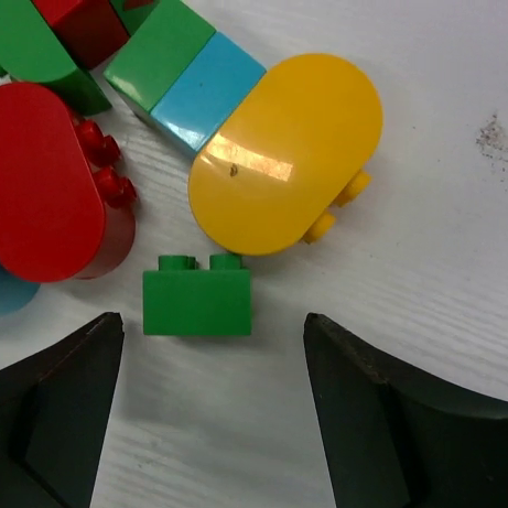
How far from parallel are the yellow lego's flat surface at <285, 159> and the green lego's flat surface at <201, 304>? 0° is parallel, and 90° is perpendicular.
1 deg
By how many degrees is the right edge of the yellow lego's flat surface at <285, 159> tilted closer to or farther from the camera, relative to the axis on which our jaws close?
closer to the camera by 6 deg
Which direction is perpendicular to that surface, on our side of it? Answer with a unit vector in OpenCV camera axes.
(-0.02, -0.01, -1.00)
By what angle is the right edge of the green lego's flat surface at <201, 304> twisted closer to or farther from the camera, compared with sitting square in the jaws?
closer to the camera by 5 deg
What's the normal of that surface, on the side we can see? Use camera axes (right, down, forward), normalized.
(-0.01, -0.01, -1.00)
